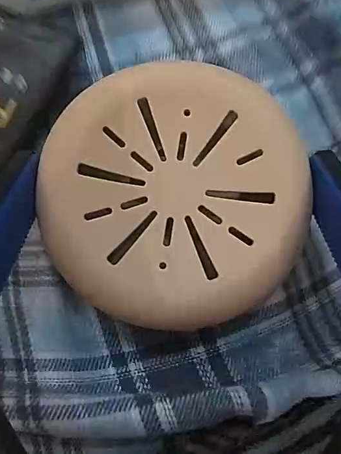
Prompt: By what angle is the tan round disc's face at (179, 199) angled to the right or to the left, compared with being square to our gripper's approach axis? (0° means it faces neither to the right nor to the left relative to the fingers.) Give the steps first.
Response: Normal (right, down, forward): x=-0.03, y=-0.07, z=-1.00
Fingers: x=0.00, y=-0.66, z=0.75
Result: 3° left

